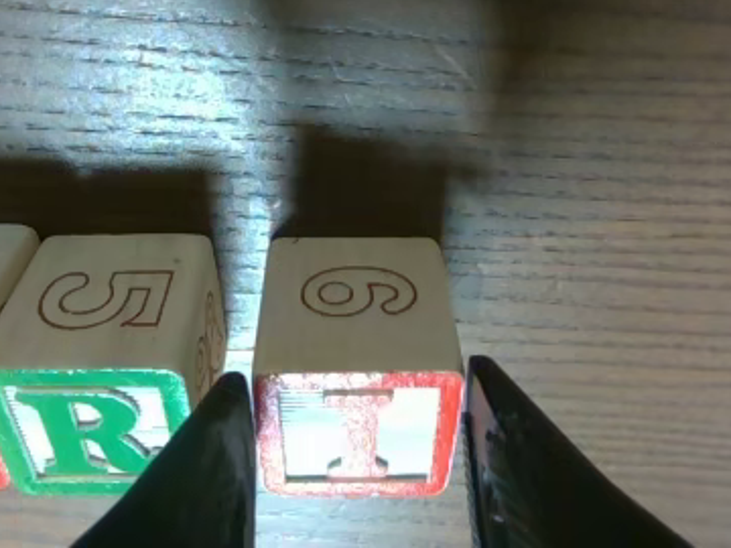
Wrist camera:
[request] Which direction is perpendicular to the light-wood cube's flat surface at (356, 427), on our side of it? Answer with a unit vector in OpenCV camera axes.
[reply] (0.05, 0.61, -0.79)
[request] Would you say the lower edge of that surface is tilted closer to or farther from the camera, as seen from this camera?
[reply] farther
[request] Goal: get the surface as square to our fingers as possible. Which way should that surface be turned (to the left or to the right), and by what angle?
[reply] turn it left by 1°
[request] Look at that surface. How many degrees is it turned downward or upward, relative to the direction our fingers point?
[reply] down by 5°
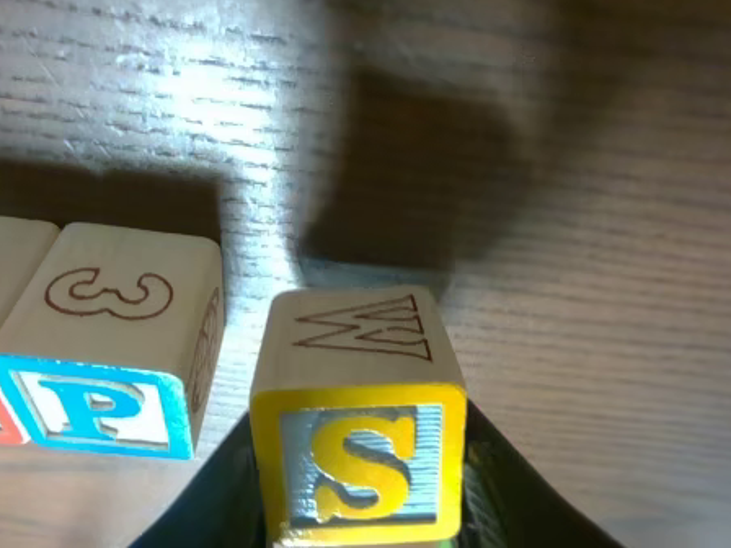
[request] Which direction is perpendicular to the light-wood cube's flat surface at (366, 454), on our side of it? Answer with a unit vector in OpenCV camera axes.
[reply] (0.07, 0.34, -0.94)
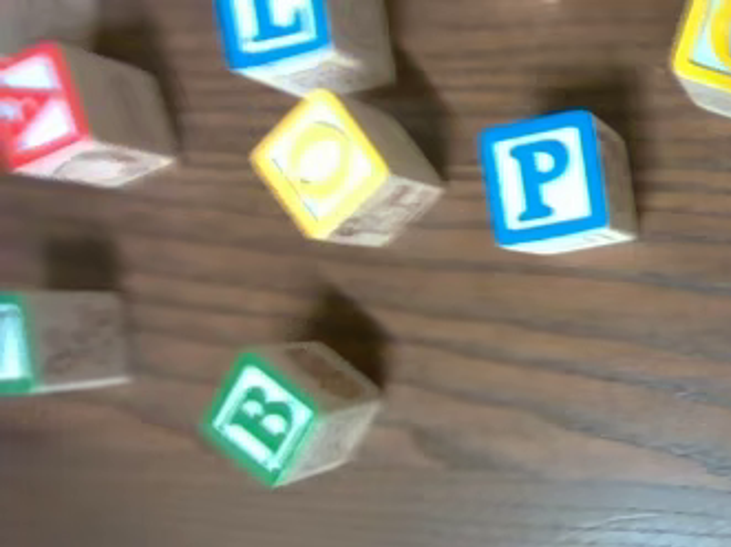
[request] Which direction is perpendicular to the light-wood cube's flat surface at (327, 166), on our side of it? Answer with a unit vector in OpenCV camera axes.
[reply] (-0.57, -0.02, -0.82)
